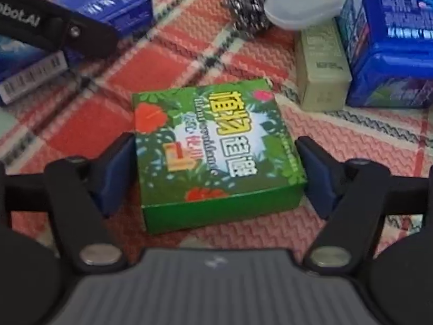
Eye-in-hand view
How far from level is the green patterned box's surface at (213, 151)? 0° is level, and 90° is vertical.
0 degrees

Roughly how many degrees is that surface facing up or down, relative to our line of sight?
37 degrees up

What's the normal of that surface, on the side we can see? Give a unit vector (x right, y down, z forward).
x=0.01, y=-0.58, z=-0.81

